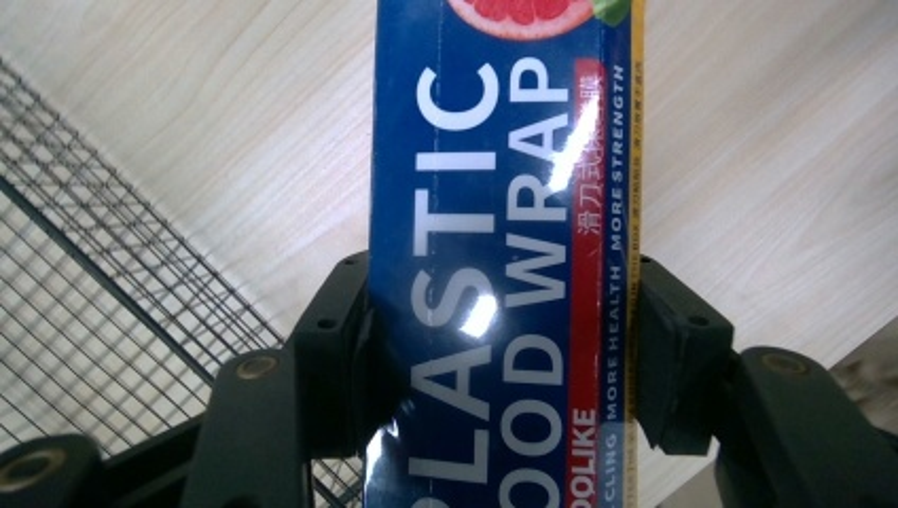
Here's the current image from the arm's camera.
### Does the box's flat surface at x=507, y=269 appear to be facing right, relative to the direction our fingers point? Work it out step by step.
Normal (right, down, forward): (-0.14, -0.03, -0.99)
Fingers: (0.00, -0.30, 0.95)
Result: No

